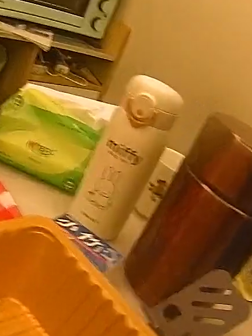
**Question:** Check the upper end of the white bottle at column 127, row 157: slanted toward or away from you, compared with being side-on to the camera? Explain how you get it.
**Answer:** Ends: upper column 160, row 81; lower column 91, row 232
Axis, lower to upper (right, down, forward): x=0.40, y=-0.84, z=-0.38
Result: toward

